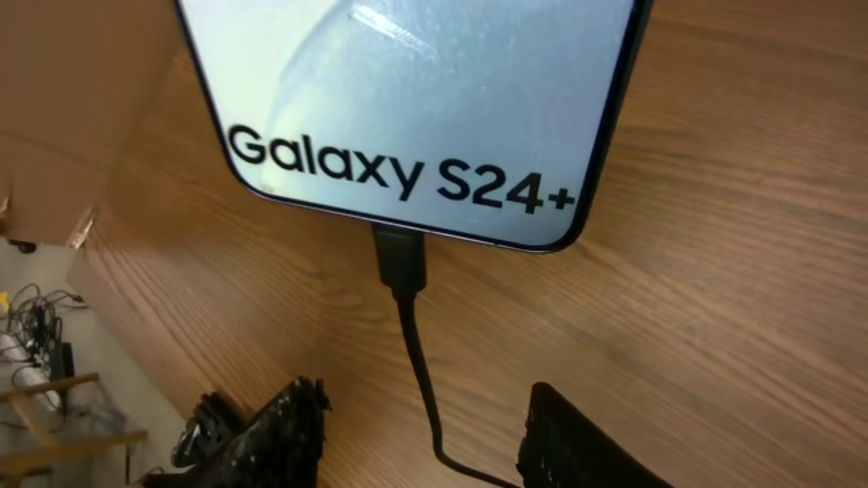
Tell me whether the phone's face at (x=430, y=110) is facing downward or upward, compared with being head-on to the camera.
downward

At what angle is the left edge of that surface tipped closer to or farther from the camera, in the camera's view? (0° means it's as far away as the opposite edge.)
farther from the camera by 15 degrees

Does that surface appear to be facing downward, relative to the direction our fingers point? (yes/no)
yes

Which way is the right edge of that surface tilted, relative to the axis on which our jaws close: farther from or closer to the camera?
closer to the camera

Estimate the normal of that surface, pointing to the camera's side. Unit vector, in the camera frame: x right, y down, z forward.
(-0.23, 0.61, -0.76)

